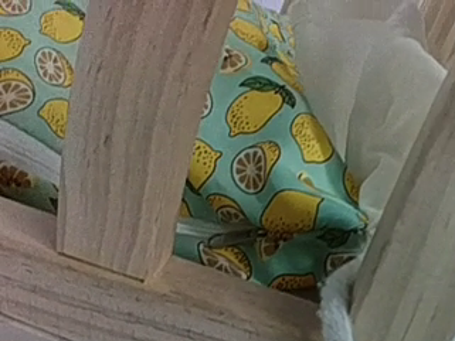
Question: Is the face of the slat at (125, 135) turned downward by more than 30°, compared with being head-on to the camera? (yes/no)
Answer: no

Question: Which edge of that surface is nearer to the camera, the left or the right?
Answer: right

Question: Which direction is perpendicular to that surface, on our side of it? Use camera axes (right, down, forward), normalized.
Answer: (-0.26, 0.31, -0.92)

